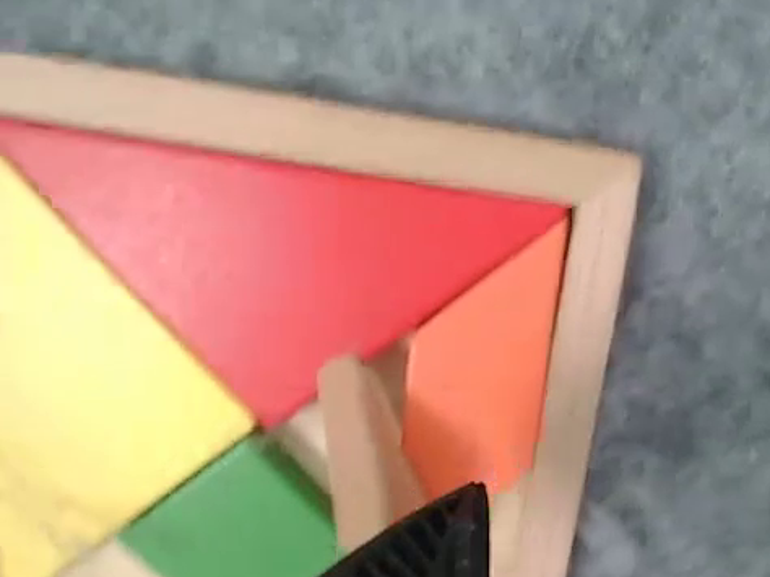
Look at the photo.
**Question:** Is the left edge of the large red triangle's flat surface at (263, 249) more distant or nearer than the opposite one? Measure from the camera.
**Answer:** More distant.

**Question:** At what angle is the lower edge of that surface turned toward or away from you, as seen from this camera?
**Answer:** Away by 8 deg.

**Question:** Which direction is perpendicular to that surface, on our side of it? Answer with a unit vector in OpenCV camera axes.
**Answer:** (-0.17, 0.18, -0.97)

